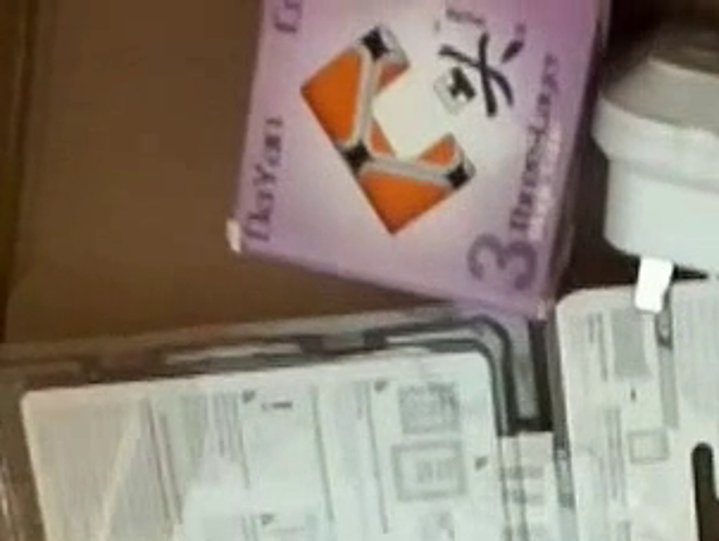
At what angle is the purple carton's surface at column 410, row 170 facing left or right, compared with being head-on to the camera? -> left by 8 degrees
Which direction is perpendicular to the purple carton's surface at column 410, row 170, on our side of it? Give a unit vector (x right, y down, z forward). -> (-0.17, 0.01, -0.99)
